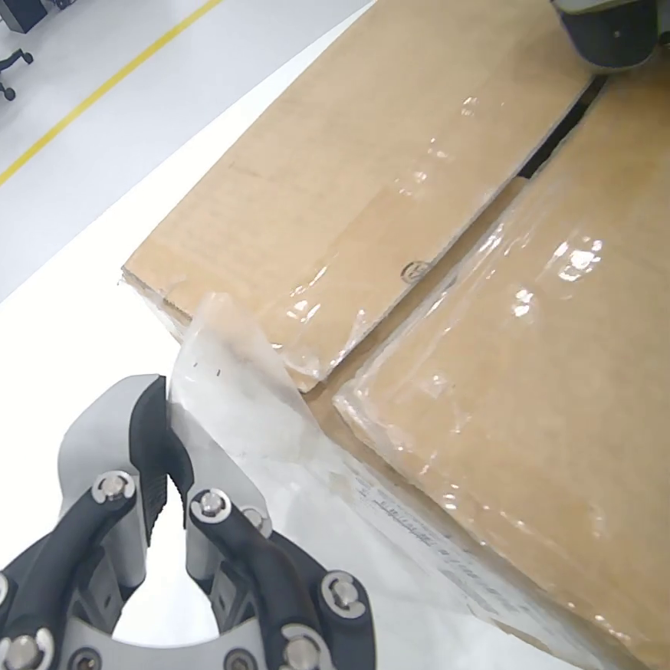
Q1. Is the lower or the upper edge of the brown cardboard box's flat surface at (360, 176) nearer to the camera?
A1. Lower

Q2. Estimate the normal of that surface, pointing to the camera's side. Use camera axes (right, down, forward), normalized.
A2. x=-0.02, y=-0.49, z=-0.87

